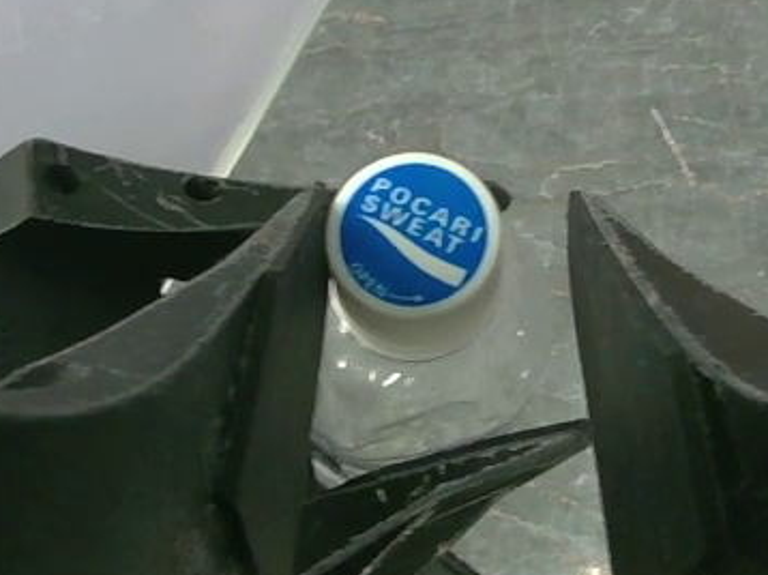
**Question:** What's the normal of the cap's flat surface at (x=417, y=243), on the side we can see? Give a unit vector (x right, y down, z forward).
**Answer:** [-0.04, -0.24, -0.97]

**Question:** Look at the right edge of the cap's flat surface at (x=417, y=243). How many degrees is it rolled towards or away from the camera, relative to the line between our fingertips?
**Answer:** 3 degrees away

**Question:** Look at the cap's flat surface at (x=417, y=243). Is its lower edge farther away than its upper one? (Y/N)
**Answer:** N

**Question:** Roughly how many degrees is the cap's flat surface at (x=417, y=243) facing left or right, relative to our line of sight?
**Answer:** 0 degrees

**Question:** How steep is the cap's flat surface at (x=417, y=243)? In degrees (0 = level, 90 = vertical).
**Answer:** 29 degrees

